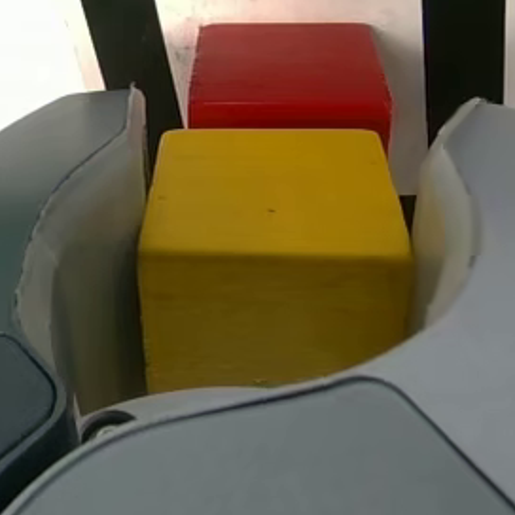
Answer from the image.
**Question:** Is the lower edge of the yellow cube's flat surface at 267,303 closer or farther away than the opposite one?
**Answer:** farther away

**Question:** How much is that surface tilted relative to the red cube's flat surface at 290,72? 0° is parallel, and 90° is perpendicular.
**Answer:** 83°

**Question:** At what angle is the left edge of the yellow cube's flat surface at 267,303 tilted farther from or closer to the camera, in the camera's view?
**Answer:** closer to the camera by 1°

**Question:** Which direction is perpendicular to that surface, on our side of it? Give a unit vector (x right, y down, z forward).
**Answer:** x=0.01, y=0.52, z=-0.85

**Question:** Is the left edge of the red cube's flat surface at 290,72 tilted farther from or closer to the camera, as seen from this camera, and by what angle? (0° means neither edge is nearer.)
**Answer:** closer to the camera by 2°

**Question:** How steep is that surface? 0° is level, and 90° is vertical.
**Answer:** 89°

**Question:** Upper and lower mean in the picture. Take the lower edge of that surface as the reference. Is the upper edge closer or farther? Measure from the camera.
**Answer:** farther

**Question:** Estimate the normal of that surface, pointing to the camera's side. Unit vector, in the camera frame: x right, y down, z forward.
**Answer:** x=0.01, y=-0.79, z=-0.62

